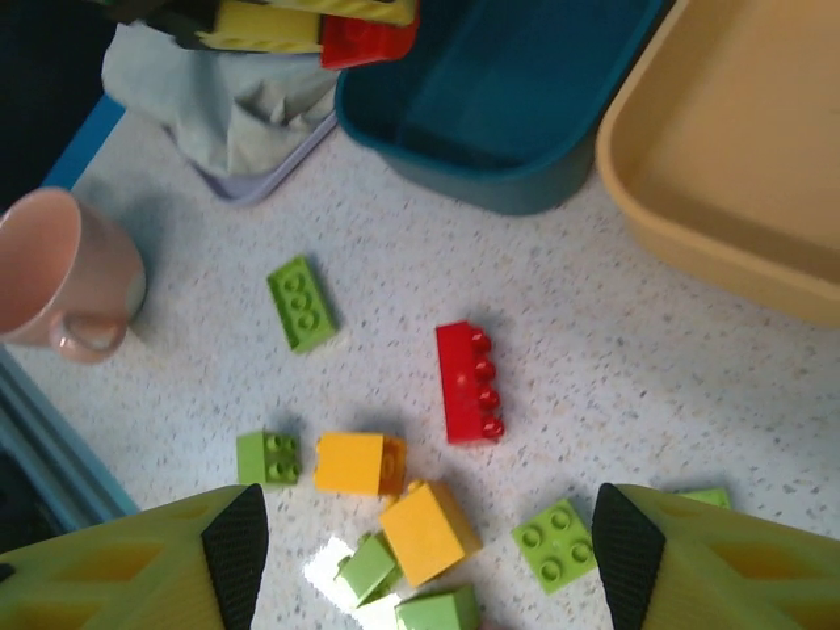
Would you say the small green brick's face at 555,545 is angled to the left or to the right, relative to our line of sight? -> to the left
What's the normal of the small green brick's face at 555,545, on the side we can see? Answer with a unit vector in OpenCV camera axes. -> [-0.37, -0.35, -0.86]
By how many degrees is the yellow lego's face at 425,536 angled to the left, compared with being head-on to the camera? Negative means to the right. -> 20
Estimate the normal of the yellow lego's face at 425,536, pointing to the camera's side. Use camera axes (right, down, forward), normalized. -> [-0.36, -0.32, -0.88]
